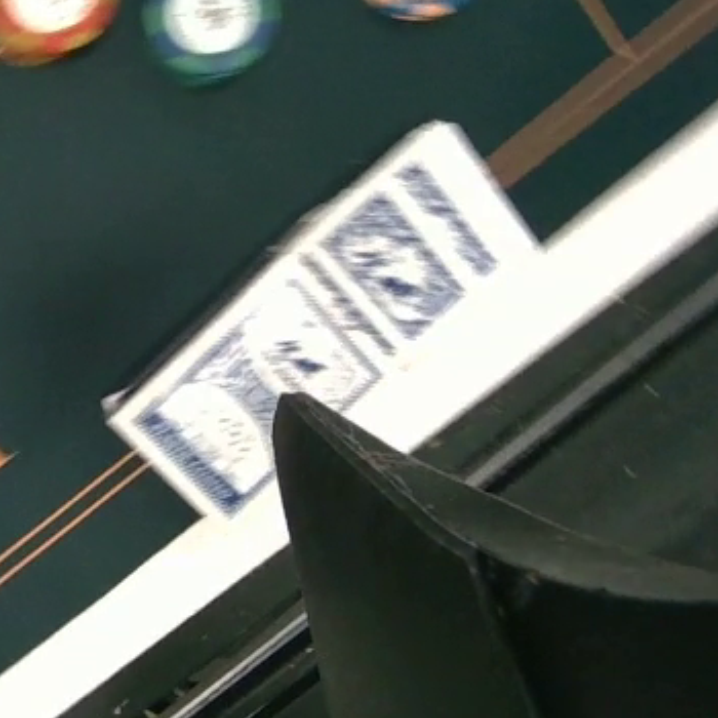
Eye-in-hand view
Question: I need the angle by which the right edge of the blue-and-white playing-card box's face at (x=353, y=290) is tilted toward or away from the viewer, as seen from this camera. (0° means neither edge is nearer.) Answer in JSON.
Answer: {"direction": "away", "degrees": 25}

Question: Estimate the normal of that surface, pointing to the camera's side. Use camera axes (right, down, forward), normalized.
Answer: x=0.43, y=0.19, z=-0.88

